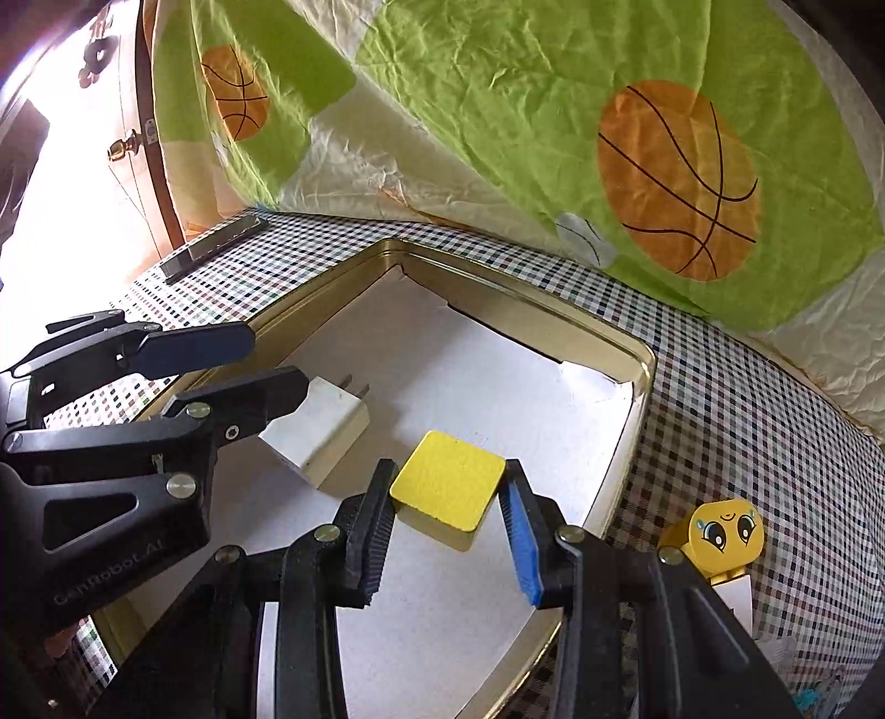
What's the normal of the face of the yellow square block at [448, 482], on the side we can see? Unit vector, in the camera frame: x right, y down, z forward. x=-0.02, y=-0.71, z=-0.71
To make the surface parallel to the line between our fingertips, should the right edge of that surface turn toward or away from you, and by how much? Turn it 1° away from me.
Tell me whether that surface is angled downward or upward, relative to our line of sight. Upward.
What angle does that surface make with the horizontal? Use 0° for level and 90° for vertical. 3°.
